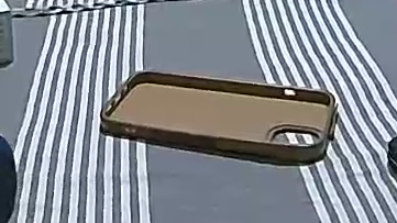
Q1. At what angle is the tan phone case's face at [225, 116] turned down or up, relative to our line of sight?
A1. Up by 59°.

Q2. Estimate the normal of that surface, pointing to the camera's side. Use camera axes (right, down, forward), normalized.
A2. (-0.05, -0.86, -0.51)

